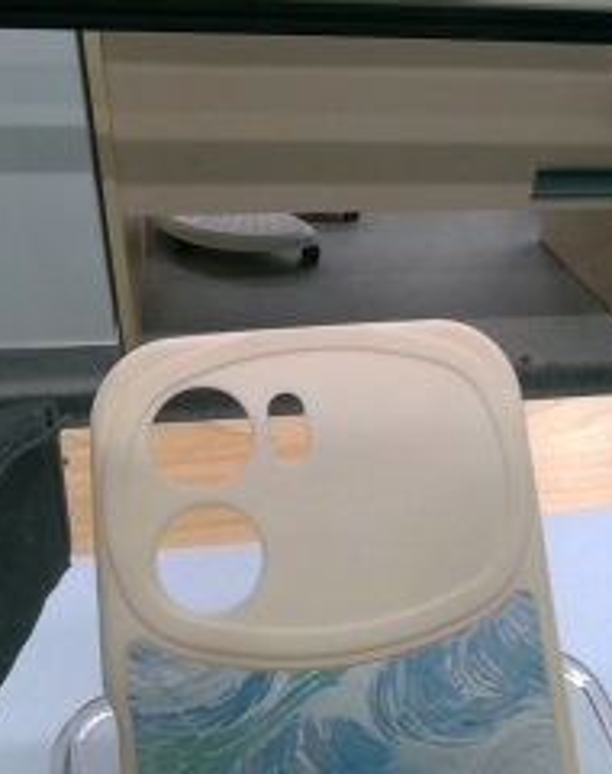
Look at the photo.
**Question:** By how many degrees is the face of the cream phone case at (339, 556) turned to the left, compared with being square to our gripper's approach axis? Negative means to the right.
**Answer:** -8

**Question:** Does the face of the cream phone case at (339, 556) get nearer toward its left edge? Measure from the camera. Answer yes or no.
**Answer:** yes

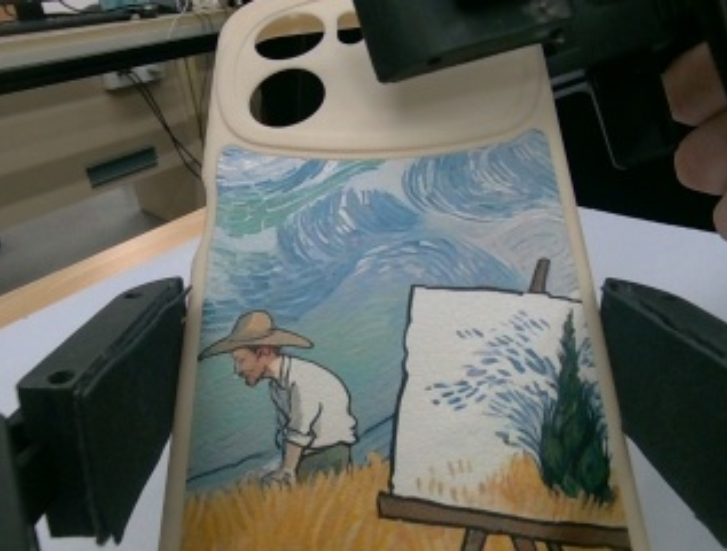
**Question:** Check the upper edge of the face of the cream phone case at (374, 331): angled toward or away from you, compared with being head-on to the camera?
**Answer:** away

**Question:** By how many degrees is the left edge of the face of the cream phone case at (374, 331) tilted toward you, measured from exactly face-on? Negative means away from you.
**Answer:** 2

